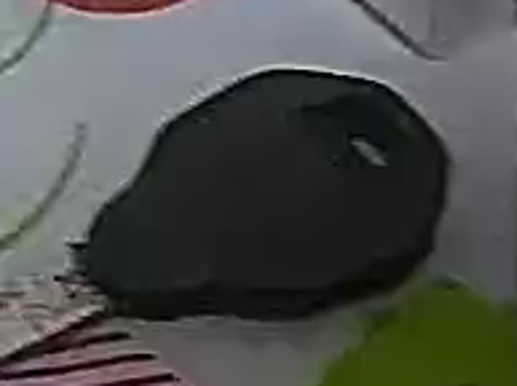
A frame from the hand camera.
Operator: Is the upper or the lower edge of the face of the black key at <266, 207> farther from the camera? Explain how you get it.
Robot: Normal (right, down, forward): [-0.03, -0.66, -0.75]
Result: upper
